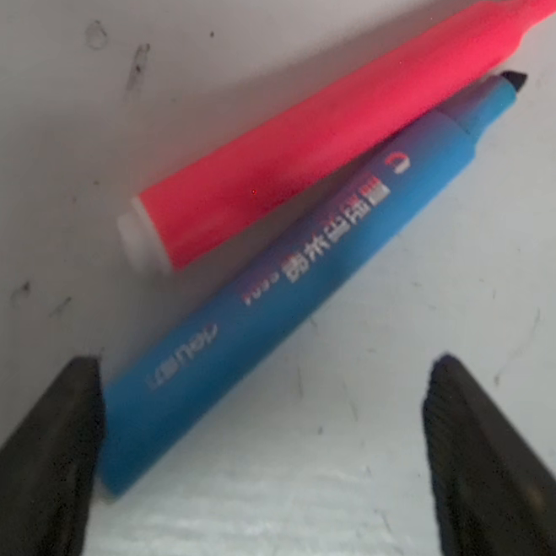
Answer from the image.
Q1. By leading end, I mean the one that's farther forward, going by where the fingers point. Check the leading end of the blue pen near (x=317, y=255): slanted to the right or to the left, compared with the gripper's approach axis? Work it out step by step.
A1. Ends: right (x=517, y=68); left (x=91, y=465)
Axis, left to right (right, down, forward): (0.77, -0.62, 0.17)
Fingers: (-0.04, -0.72, 0.69)
Result: right

